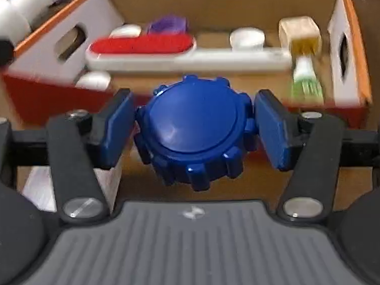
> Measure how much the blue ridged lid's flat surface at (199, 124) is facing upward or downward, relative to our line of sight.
up by 31 deg
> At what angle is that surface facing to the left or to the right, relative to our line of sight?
left by 6 deg
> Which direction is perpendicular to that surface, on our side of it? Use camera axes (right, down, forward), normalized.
[-0.11, -0.47, -0.88]
